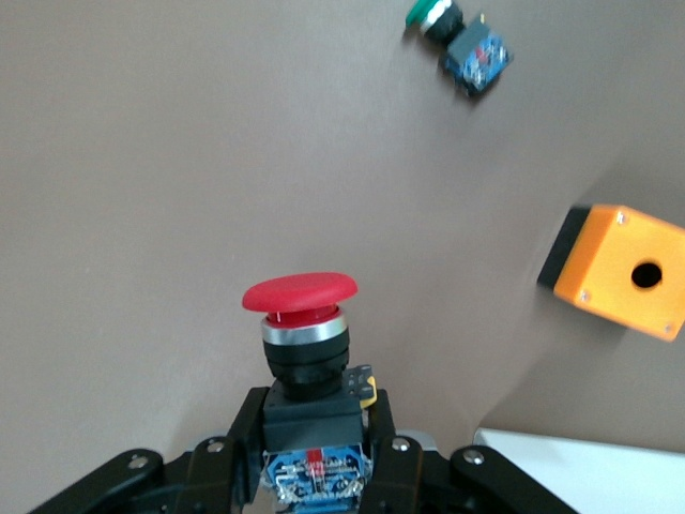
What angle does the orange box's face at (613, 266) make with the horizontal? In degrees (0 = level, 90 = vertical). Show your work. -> Normal (right, down, forward): [-0.03, 0.14, -0.99]
Up: [-0.04, 0.16, -0.99]
Result: 1°.
